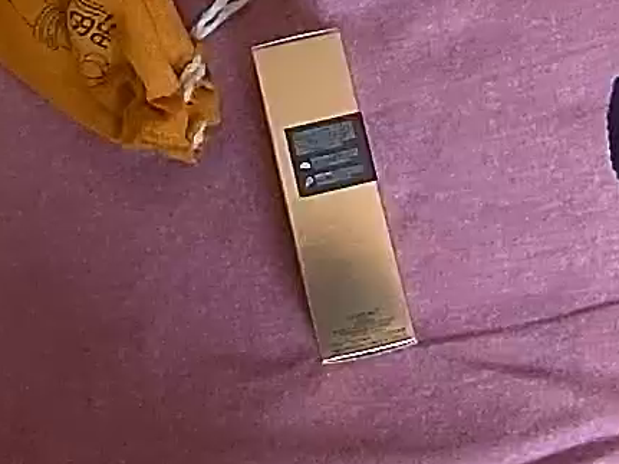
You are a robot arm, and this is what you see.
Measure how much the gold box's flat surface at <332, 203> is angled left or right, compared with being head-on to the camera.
0°

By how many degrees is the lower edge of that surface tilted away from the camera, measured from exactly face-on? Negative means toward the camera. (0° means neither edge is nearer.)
-3

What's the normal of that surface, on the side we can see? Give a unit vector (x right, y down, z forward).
[-0.03, -0.02, -1.00]

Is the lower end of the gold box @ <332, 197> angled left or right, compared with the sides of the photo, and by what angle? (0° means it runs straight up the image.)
14° right

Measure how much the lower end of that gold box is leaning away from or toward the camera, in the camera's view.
4° toward the camera

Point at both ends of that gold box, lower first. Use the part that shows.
<372, 358> and <291, 34>

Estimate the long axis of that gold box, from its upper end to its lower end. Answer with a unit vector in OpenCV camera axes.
[0.23, 0.97, -0.03]

